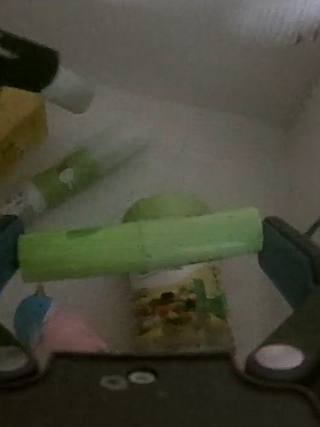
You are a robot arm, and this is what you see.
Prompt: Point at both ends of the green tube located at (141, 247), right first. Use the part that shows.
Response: (262, 228) and (18, 259)

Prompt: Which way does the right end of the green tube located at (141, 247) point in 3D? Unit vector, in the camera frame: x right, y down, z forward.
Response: x=0.99, y=-0.13, z=0.10

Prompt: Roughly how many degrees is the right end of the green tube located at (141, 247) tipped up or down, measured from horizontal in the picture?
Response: 7° up

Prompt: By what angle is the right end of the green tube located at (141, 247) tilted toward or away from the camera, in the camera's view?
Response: 3° away

